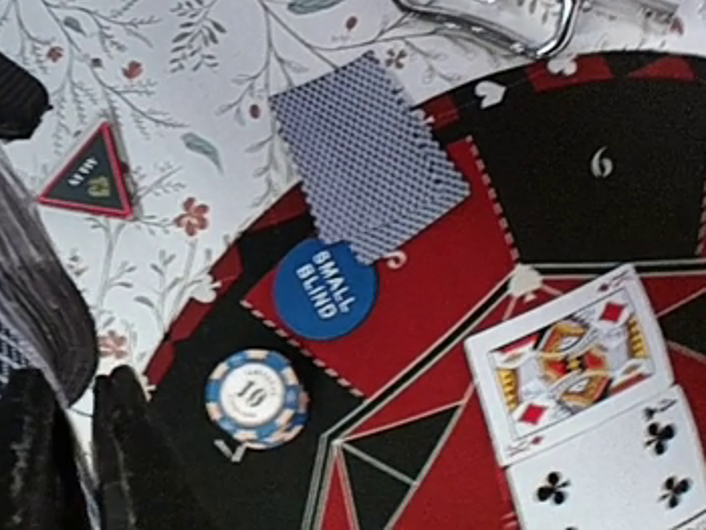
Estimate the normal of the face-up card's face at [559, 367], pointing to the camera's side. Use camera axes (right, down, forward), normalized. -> (-0.09, -0.20, -0.98)
